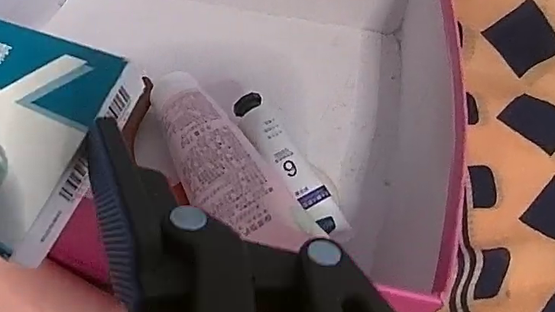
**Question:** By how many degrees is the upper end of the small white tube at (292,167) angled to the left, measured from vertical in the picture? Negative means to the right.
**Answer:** 36

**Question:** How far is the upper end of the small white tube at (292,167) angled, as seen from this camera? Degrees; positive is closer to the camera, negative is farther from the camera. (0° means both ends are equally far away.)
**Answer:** -10

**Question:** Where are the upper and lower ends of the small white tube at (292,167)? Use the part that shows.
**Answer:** (240,97) and (341,237)

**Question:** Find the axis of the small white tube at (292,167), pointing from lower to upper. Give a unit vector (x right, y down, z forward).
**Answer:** (-0.60, -0.77, 0.21)

